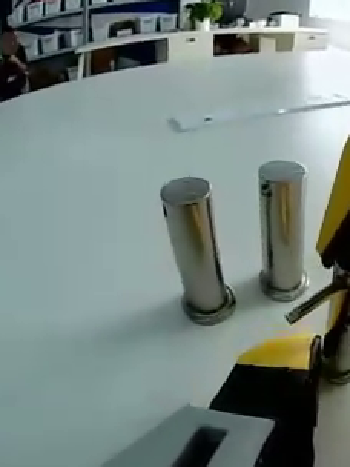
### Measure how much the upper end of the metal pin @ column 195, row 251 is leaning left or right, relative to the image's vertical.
14° left

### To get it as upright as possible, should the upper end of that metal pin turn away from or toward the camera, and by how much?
0°

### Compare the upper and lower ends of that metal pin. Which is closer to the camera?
The upper end

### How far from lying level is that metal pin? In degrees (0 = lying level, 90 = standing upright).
89°

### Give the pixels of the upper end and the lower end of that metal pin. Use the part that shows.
column 180, row 178 and column 215, row 323

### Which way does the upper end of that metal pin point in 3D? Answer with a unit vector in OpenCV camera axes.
x=-0.20, y=-0.79, z=-0.58

